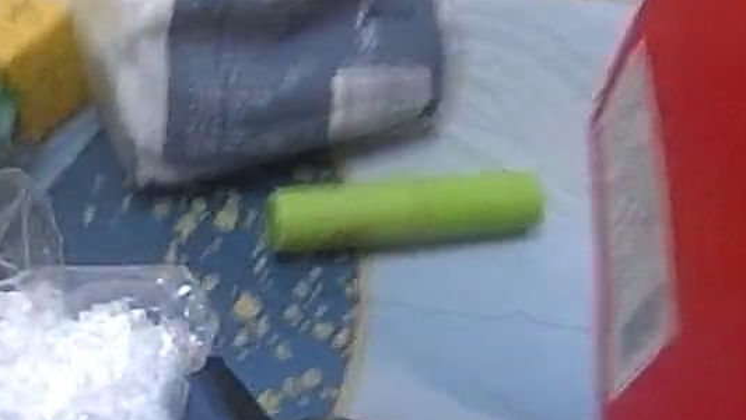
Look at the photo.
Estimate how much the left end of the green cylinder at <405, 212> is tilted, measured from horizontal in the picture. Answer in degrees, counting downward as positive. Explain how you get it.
Ends: left <267, 222>; right <543, 200>
Result: 5
